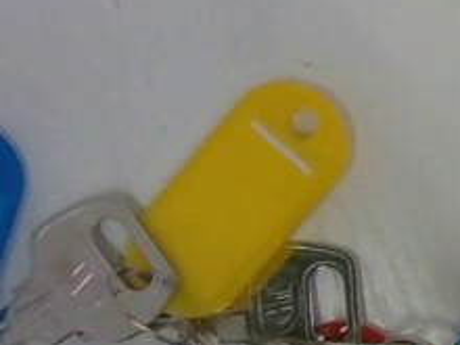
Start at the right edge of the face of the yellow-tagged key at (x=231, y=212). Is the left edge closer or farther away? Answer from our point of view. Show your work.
Normal (right, down, forward): [-0.37, -0.07, -0.93]
Result: Farther away
